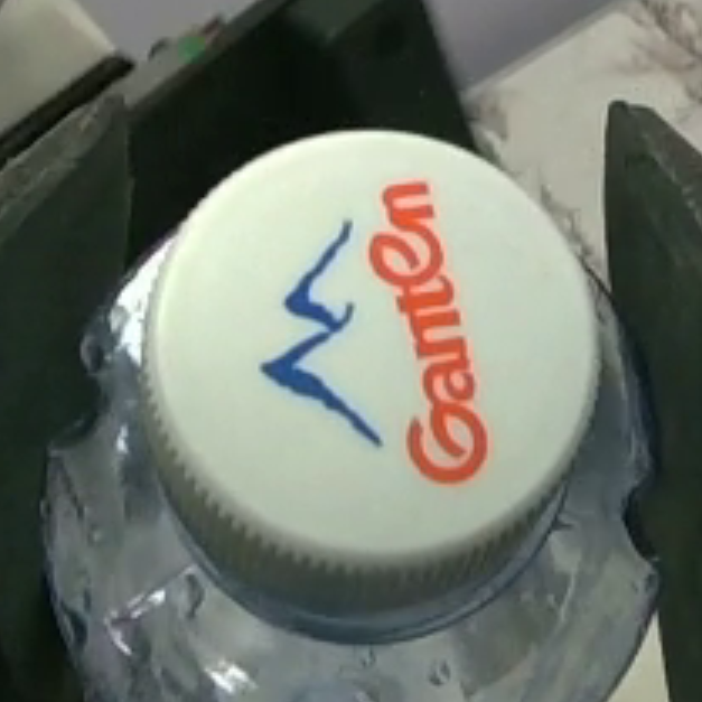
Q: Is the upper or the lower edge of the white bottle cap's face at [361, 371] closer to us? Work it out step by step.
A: Normal (right, down, forward): x=0.01, y=-0.35, z=-0.94
Result: the lower edge
